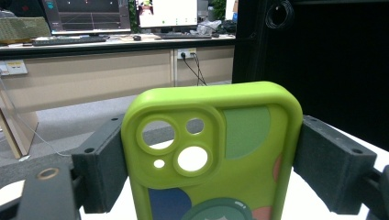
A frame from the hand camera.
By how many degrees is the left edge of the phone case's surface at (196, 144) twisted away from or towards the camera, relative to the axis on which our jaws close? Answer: 6° towards
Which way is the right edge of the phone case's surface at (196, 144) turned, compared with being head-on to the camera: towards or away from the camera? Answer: away
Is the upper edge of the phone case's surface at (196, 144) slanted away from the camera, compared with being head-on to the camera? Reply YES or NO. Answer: NO
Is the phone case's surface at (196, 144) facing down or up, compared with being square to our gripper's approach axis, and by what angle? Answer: 2° down
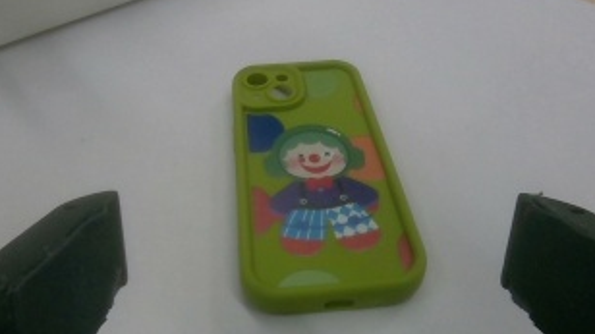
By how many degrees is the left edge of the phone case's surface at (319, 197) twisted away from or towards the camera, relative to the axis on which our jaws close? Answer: 2° away
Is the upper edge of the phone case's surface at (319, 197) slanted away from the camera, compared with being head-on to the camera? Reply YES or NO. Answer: YES
